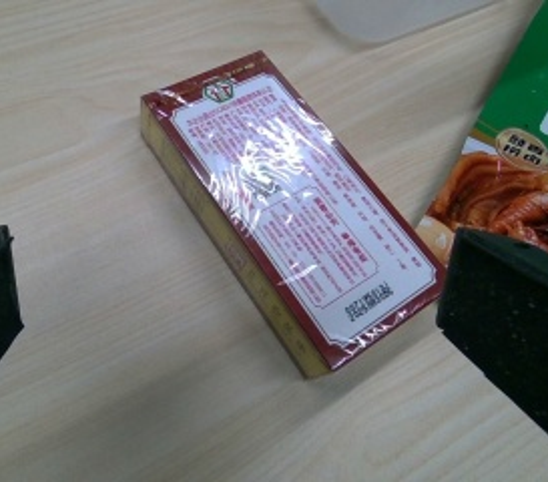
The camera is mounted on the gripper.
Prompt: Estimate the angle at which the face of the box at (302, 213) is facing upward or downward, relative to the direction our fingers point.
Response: 42 deg upward

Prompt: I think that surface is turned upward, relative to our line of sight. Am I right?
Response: yes

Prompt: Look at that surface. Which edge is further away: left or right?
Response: the right edge

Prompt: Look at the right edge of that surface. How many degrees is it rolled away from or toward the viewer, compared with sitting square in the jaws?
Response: 5 deg away from the viewer

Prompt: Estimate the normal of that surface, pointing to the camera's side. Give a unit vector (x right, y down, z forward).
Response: x=0.26, y=-0.40, z=-0.88

